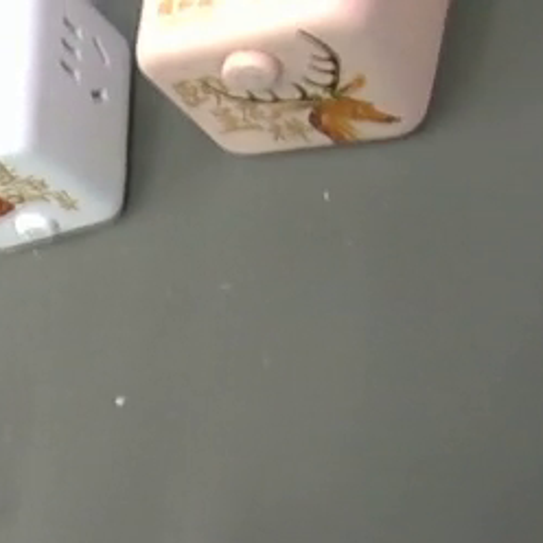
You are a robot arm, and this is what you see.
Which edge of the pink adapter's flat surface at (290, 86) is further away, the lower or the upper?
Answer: Lower.
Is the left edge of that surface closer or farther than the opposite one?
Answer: Farther.
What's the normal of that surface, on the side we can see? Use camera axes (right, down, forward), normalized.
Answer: (-0.14, 0.93, -0.33)
